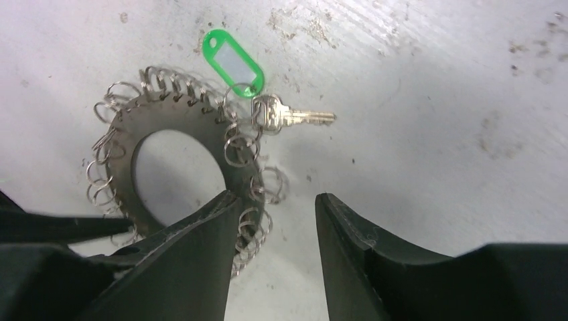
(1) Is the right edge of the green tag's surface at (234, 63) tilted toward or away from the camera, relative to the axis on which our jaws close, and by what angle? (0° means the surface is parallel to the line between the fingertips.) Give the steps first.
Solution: Normal (right, down, forward): (-0.31, 0.29, -0.91)
Line between the fingertips: (1.00, 0.00, 0.01)
Result: Toward the camera by 19 degrees
